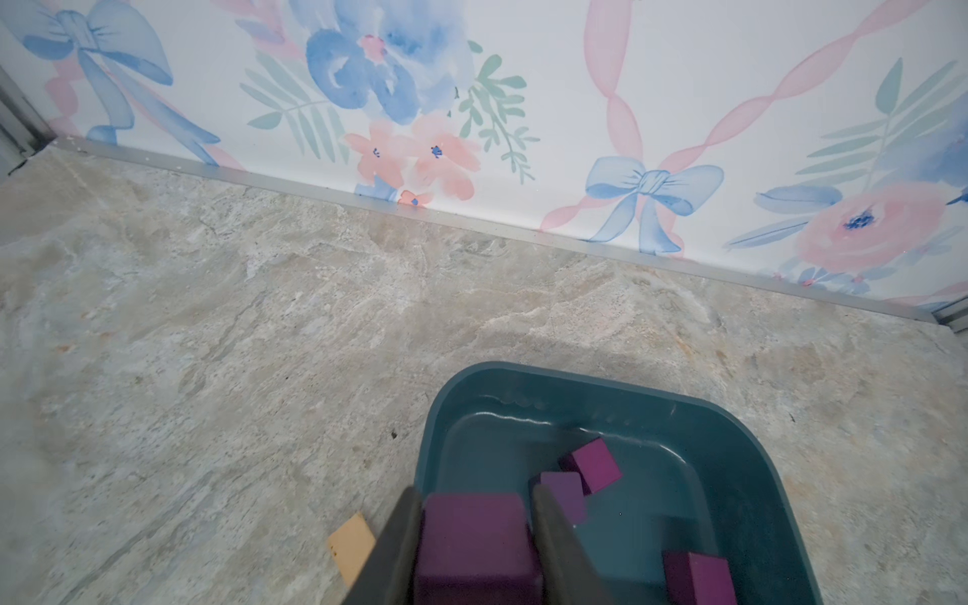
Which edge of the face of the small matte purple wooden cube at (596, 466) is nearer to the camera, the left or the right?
left
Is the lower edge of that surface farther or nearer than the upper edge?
nearer
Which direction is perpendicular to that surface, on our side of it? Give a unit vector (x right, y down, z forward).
(0.16, -0.54, -0.83)
